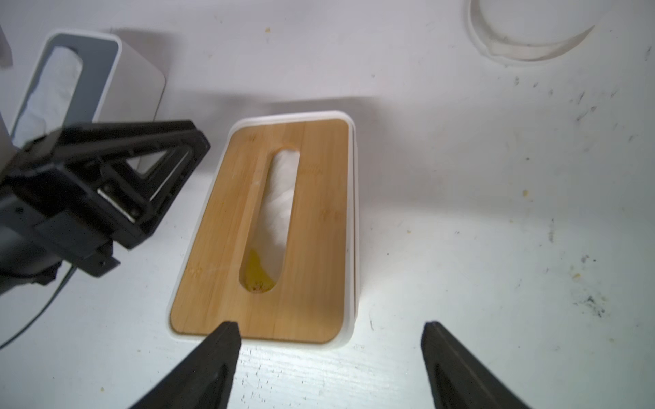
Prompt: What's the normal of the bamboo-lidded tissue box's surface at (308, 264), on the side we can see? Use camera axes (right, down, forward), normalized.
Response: (-0.17, -0.28, -0.94)

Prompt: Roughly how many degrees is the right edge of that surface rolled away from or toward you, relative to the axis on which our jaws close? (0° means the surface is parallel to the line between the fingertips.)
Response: toward me by 10 deg

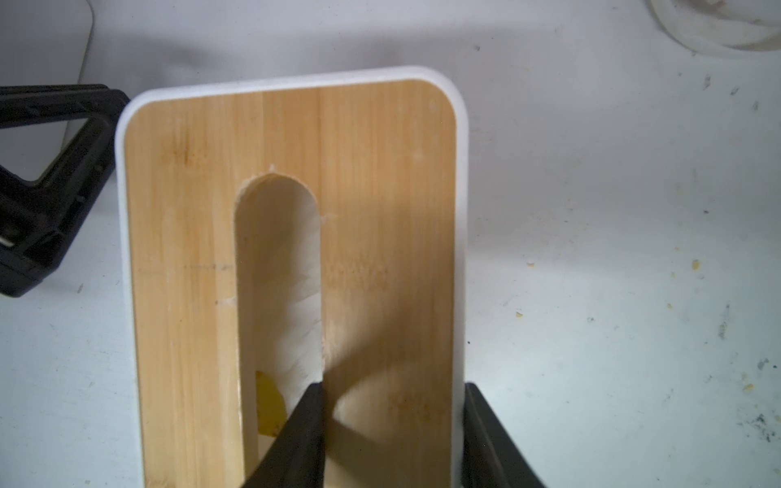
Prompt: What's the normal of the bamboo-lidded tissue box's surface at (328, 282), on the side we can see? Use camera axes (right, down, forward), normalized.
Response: (-0.19, 0.05, -0.98)

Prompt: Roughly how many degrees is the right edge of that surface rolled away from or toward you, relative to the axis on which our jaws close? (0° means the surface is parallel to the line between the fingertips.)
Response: toward me by 11 deg

